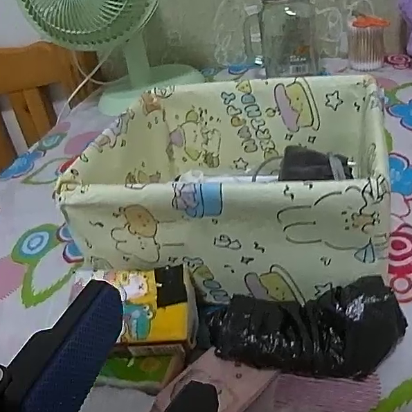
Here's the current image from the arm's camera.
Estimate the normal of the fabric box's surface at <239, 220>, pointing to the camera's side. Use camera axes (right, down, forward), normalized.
[-0.26, 0.62, -0.74]
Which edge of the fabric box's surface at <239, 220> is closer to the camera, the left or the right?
Right.
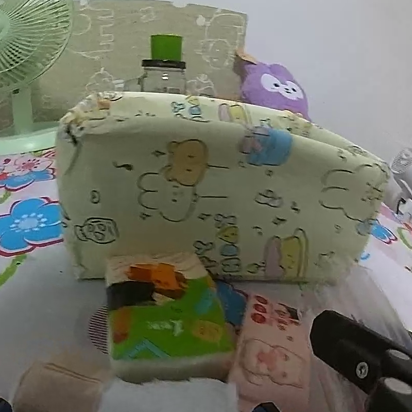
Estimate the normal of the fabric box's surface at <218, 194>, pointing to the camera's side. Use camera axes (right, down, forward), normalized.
[0.23, 0.44, -0.87]
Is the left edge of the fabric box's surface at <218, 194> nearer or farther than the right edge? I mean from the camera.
Nearer.
